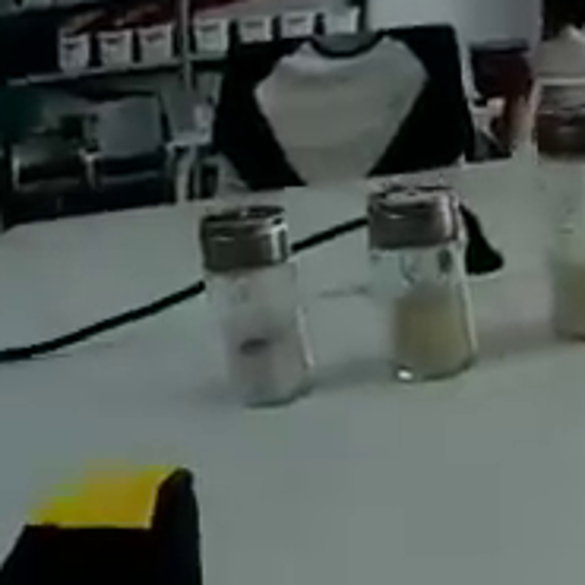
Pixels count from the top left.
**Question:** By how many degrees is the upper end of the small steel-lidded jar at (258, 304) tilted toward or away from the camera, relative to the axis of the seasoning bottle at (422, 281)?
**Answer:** 0 deg

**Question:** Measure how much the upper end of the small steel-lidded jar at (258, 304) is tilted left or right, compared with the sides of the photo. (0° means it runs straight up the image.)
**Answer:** 11 deg left

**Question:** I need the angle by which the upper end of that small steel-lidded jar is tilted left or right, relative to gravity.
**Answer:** 1 deg left

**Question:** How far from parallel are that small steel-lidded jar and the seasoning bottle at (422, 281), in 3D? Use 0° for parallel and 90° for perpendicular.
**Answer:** 5 deg

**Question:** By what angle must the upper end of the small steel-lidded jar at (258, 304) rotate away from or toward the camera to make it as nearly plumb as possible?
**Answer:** turn it 3 deg toward the camera

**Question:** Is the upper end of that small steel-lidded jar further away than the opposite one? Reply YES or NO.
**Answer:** NO

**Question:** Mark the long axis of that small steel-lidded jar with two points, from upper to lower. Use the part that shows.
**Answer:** (241, 206) and (280, 402)

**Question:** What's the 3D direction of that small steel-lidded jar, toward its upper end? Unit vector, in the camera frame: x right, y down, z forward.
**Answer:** x=-0.17, y=-0.96, z=-0.24

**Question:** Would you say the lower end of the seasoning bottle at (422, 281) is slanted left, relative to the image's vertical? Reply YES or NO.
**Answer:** NO

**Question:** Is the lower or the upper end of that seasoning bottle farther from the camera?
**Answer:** the lower end

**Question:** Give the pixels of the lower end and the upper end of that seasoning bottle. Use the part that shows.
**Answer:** (445, 376) and (400, 185)

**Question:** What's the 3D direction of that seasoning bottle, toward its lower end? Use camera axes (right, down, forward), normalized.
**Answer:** x=0.25, y=0.94, z=0.23

